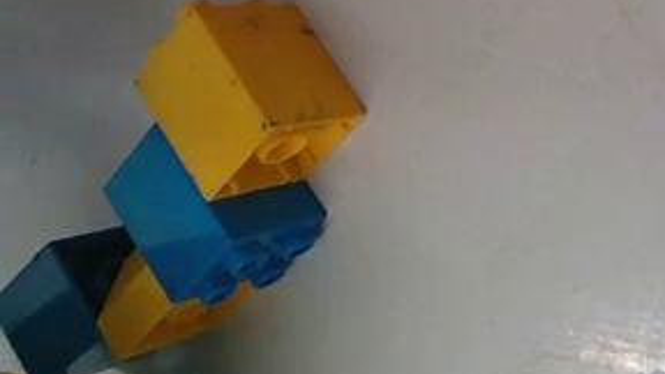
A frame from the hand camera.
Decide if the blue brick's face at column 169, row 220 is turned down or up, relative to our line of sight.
down

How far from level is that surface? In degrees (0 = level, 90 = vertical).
2 degrees

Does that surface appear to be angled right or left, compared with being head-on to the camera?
left

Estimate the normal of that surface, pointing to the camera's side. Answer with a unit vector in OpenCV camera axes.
x=-0.70, y=0.15, z=-0.69

